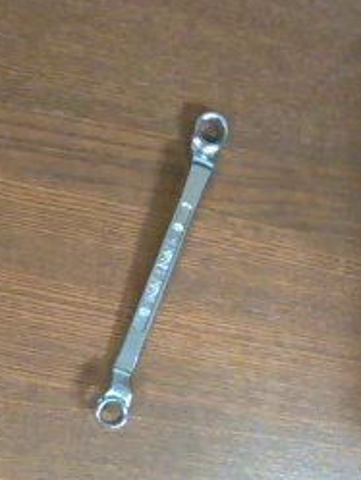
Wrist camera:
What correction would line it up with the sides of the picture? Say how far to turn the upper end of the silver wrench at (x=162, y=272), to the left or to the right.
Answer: turn it left by 21°
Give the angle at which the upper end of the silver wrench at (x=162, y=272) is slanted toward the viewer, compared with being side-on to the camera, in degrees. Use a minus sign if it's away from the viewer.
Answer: -7
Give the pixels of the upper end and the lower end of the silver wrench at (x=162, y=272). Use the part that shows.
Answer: (x=221, y=114) and (x=103, y=425)
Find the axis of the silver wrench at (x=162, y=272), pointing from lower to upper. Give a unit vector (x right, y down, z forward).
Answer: [0.34, -0.92, 0.17]
